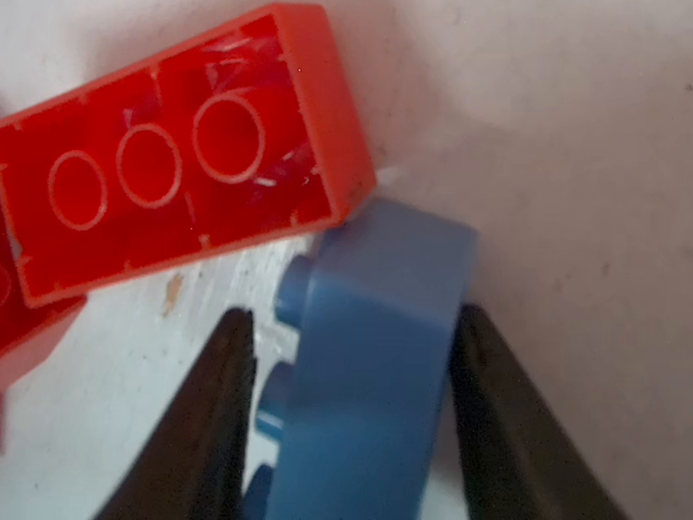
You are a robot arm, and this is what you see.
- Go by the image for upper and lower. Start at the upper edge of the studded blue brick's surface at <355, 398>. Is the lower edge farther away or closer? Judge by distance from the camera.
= Farther away
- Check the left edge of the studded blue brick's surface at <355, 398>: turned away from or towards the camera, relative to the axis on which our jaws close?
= Away
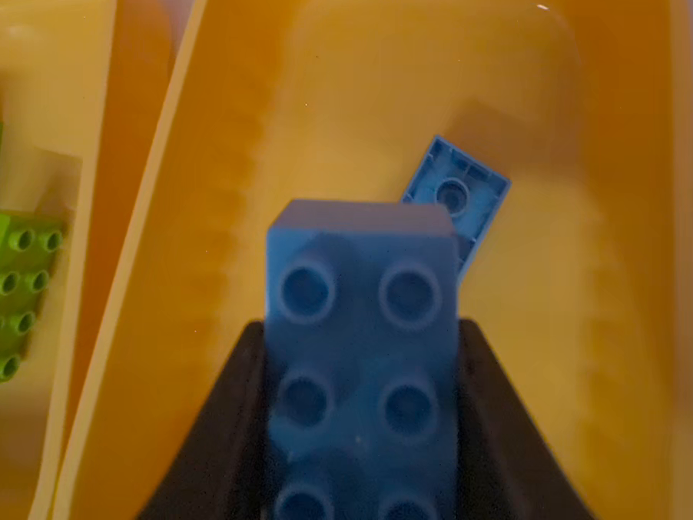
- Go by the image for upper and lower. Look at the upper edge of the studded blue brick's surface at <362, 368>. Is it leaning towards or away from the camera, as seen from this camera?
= Towards
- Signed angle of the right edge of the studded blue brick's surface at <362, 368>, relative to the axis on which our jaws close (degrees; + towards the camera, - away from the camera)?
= 8
